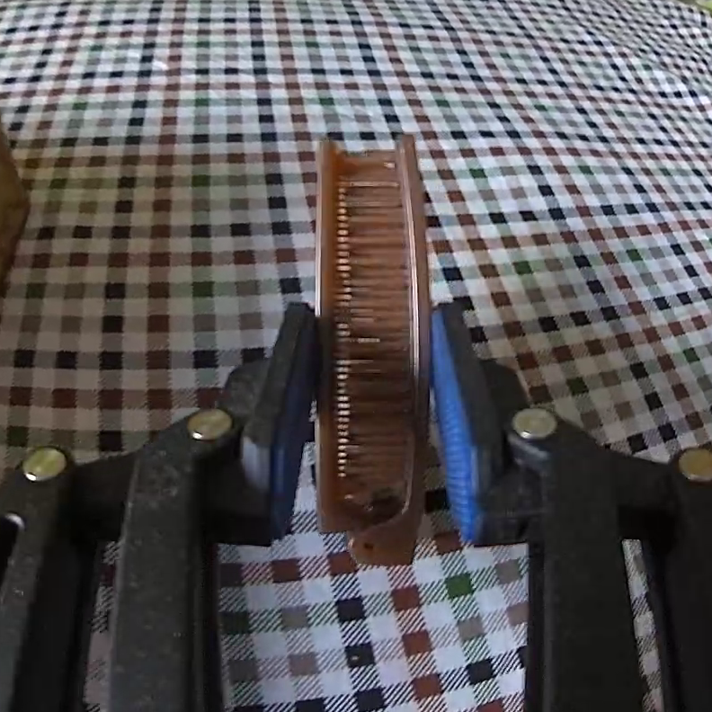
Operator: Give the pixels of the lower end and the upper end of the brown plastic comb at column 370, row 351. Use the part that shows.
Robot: column 375, row 564 and column 366, row 137
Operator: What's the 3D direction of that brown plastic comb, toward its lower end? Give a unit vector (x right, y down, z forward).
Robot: x=0.02, y=1.00, z=0.00
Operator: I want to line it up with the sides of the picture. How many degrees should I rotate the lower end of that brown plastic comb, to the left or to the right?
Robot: turn it left by 1 degree
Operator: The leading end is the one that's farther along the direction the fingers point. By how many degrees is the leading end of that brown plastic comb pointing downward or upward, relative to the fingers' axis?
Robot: up by 57 degrees
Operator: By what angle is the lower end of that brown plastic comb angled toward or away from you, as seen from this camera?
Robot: 0 degrees
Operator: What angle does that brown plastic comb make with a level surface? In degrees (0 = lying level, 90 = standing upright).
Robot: 28 degrees
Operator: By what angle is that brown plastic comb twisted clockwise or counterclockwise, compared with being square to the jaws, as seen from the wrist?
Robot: CCW by 2 degrees
